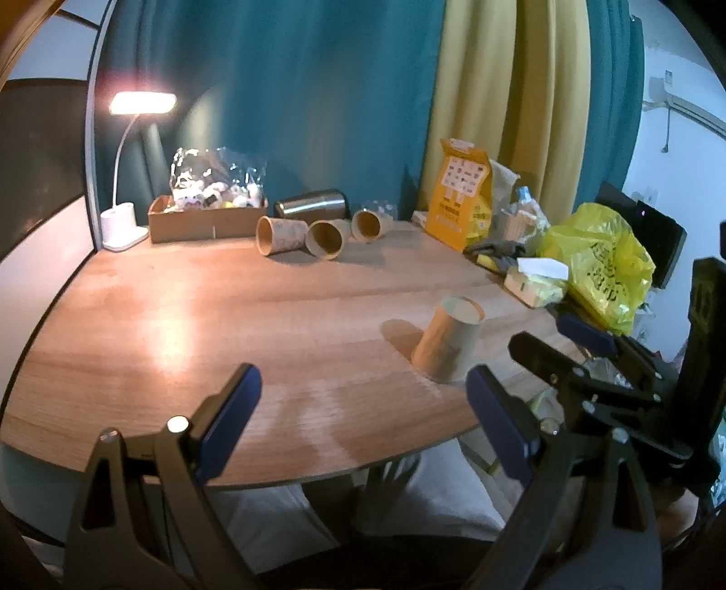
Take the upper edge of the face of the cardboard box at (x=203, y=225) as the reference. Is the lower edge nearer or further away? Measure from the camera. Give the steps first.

Normal (right, down, forward): [0.38, 0.61, -0.69]
Result: further away

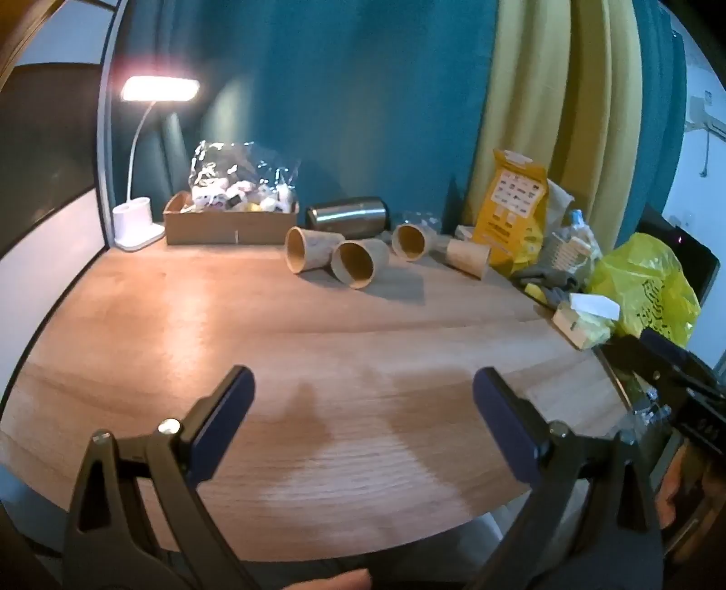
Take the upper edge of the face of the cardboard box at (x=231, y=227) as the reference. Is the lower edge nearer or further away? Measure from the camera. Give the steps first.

Normal (right, down, forward): [0.27, 0.62, -0.74]
Result: further away

